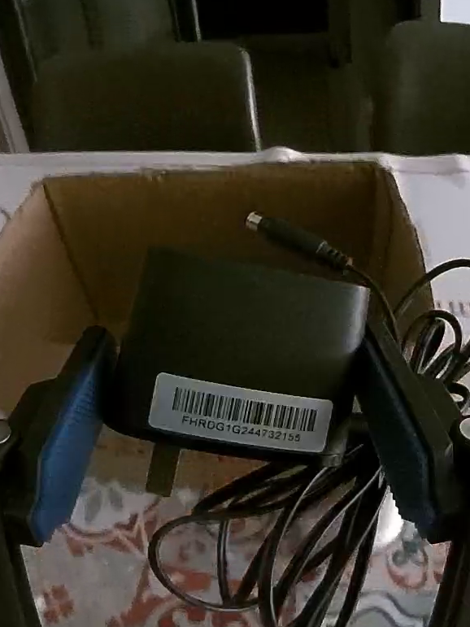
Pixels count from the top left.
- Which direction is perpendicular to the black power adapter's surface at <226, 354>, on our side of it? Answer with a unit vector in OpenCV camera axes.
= [0.06, -0.15, -0.99]
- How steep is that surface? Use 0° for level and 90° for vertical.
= 35°
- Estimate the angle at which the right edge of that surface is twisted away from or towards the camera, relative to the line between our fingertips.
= away by 3°
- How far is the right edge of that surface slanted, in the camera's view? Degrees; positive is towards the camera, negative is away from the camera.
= -3
